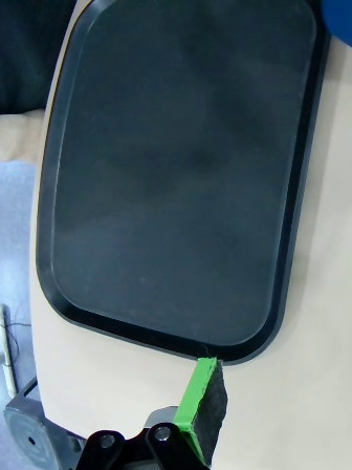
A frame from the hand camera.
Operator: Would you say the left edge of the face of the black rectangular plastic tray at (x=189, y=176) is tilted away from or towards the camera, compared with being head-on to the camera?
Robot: away
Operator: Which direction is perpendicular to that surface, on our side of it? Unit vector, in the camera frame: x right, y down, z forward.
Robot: (-0.43, 0.09, -0.90)
